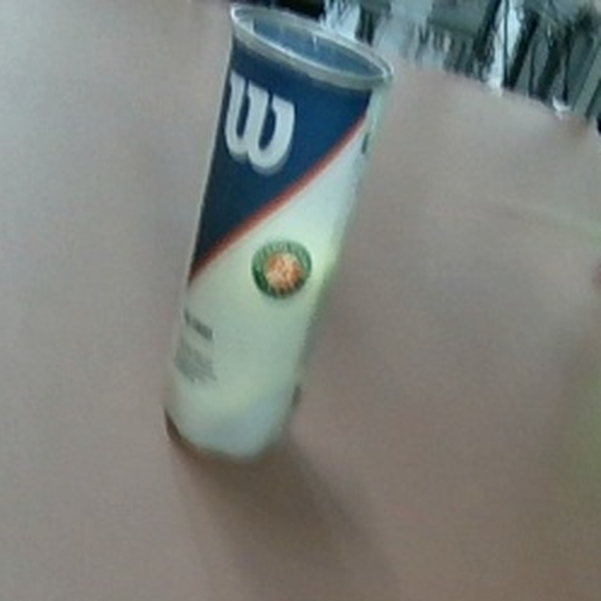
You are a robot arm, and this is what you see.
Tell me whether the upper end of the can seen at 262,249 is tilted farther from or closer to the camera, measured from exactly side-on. Closer.
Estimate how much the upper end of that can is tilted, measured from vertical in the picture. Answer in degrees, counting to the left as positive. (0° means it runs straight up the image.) -12
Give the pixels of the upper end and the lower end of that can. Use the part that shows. 311,16 and 219,455
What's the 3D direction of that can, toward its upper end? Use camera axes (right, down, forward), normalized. [0.23, -0.87, -0.43]
